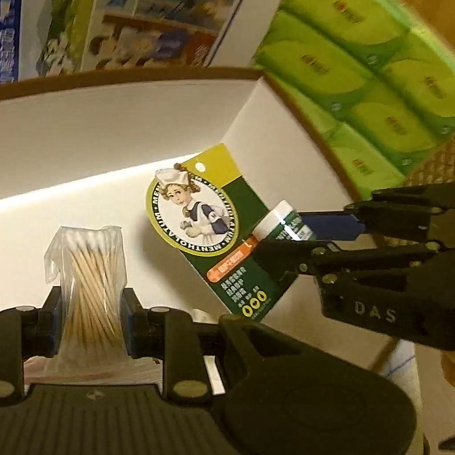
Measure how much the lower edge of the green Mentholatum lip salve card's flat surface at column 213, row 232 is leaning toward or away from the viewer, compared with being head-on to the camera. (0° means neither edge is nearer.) Toward by 33°
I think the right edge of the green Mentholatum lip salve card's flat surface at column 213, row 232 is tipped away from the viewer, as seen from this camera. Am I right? Yes
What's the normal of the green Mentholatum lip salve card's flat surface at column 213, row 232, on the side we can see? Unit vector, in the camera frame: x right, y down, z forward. (0.41, -0.51, -0.75)
